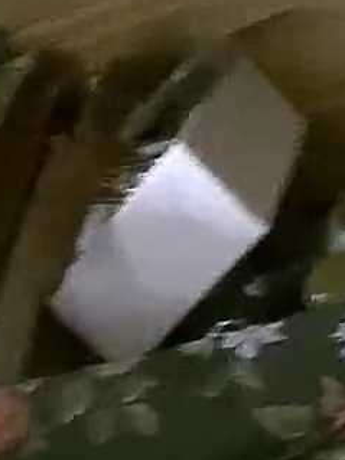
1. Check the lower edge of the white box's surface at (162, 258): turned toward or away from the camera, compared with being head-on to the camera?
Away from the camera
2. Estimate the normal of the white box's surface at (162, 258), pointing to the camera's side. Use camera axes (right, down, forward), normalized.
[-0.22, 0.47, -0.86]
